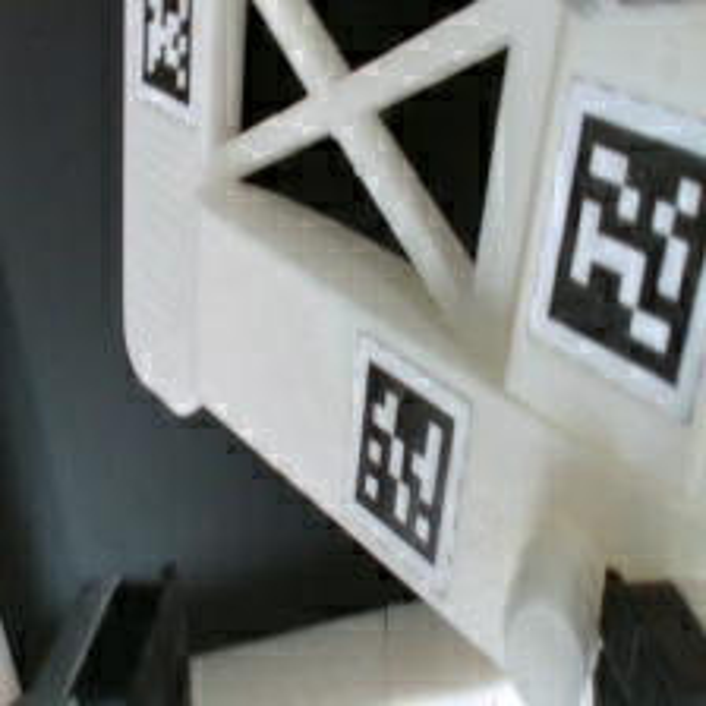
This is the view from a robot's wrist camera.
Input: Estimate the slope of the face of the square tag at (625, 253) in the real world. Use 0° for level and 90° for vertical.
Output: 31°
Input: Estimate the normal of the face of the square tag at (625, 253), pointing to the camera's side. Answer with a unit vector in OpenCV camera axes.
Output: x=-0.49, y=0.20, z=-0.85
